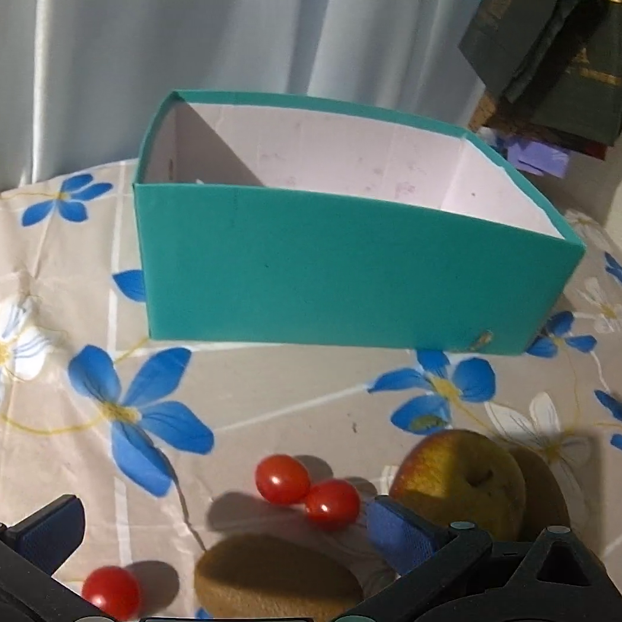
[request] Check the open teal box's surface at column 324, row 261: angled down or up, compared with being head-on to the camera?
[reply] Down.
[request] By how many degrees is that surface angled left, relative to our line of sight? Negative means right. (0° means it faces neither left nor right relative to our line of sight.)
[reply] -11
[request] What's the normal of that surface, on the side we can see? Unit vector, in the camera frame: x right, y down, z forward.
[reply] x=0.12, y=0.68, z=-0.72
